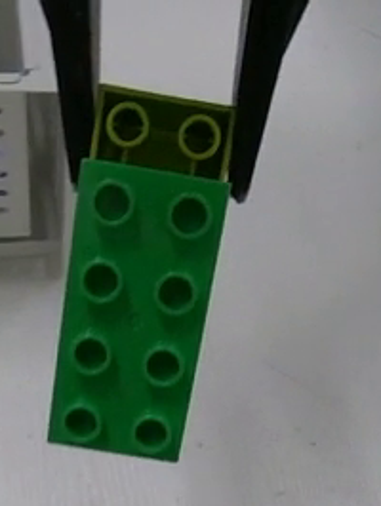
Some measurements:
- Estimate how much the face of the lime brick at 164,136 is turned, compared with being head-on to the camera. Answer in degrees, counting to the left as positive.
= -1
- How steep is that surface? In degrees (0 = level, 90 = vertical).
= 40°
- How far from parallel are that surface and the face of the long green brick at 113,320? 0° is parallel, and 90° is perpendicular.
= 5°
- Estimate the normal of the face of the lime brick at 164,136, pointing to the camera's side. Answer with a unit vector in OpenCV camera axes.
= (0.06, -0.03, -1.00)
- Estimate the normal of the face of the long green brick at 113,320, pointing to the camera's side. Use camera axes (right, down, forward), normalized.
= (0.04, 0.06, -1.00)
